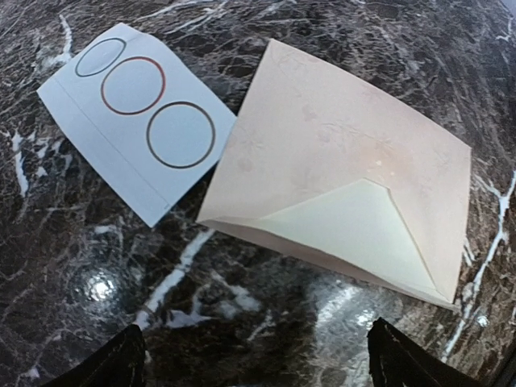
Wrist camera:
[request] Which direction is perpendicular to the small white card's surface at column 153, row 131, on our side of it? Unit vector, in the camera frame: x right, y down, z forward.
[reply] (0.30, -0.05, -0.95)
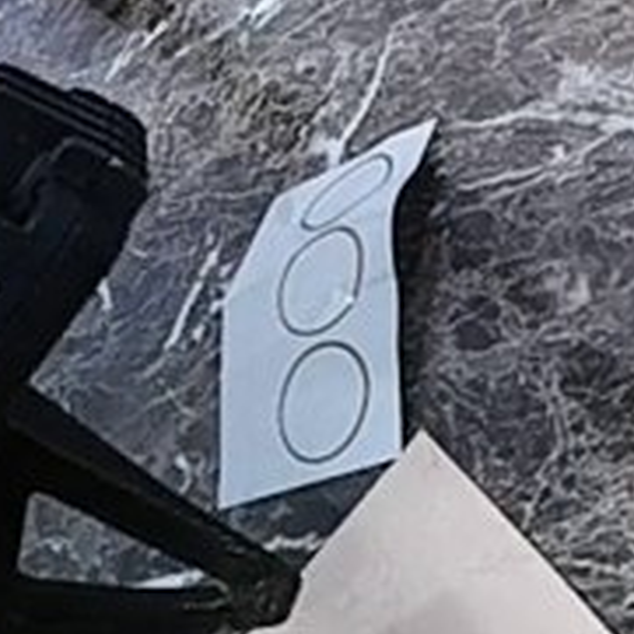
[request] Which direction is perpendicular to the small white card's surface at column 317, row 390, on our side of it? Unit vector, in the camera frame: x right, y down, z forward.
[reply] (-0.71, -0.31, -0.63)
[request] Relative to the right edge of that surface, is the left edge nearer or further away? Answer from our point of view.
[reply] Further away
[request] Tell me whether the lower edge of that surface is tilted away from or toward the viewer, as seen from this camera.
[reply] Toward
